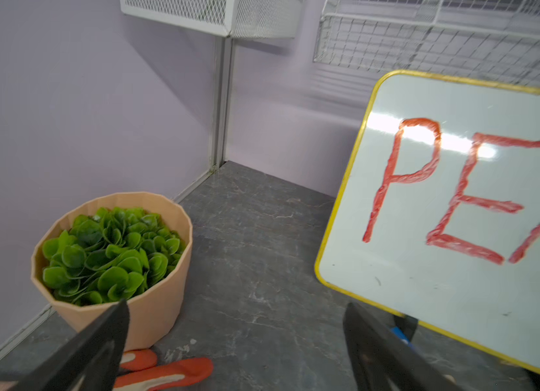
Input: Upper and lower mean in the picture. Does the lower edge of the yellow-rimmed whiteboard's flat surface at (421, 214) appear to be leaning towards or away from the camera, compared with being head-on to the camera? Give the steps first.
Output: Normal (right, down, forward): x=-0.13, y=0.10, z=-0.99
Result: Away.
